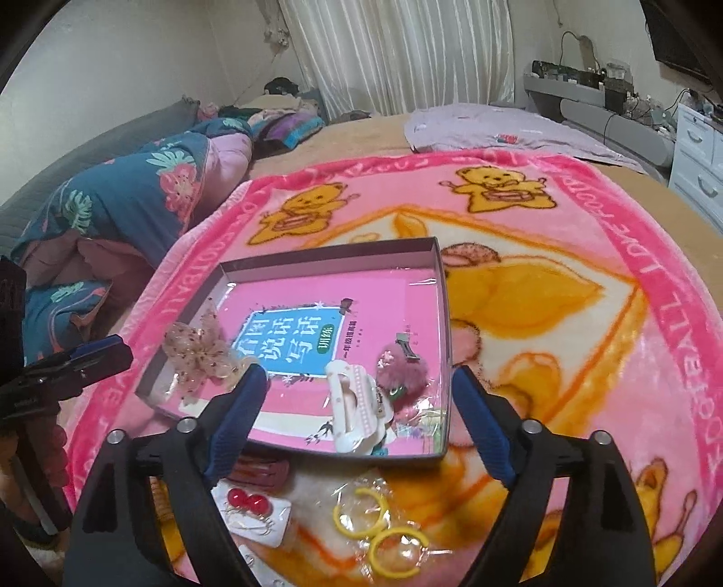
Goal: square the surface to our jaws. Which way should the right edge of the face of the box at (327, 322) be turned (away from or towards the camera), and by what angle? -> Turn it 13° away from the camera.
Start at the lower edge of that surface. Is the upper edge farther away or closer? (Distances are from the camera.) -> Farther away.
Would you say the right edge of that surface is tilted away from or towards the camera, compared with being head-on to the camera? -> Towards.
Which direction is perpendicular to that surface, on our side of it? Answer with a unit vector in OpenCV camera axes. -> [-0.21, -0.73, -0.65]
